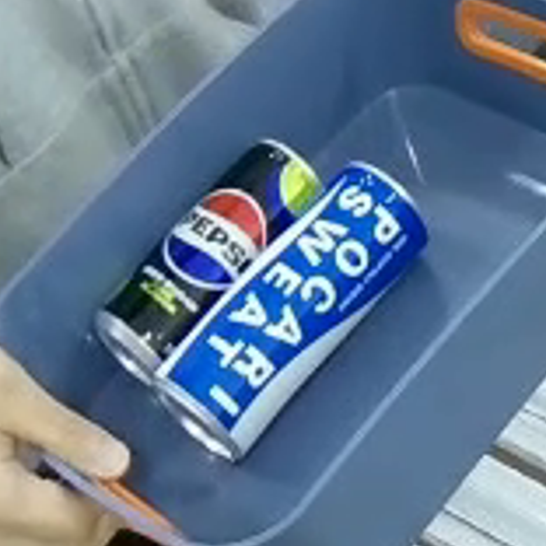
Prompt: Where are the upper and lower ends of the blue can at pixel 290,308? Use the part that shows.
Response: 402,192 and 182,427

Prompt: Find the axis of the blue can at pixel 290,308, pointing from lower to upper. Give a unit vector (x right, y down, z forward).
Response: (0.66, -0.67, 0.32)

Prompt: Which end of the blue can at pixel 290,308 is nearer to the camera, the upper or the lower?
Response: lower

